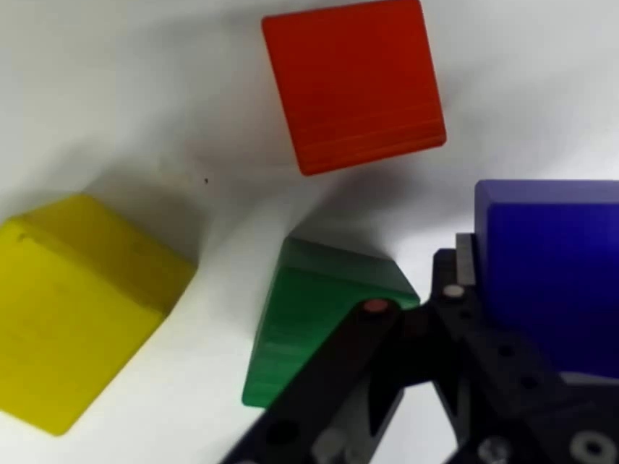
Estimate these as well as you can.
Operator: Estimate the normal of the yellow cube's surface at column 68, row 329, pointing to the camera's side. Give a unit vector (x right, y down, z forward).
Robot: x=0.02, y=0.22, z=-0.97
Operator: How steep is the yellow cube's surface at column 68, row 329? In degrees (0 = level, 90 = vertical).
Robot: 0°
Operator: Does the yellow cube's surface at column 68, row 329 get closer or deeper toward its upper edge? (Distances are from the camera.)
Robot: Closer
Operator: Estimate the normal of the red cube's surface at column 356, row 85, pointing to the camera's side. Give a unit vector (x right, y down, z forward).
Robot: x=0.02, y=0.22, z=-0.98
